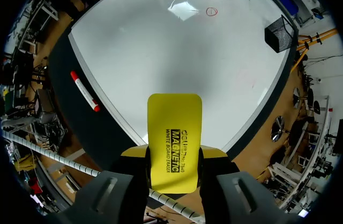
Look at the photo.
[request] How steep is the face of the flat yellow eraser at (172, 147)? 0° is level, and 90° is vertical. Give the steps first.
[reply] Normal (right, down, forward): (0.00, 0.00, -1.00)
Up: (0.01, 0.12, -0.99)
Result: 7 degrees
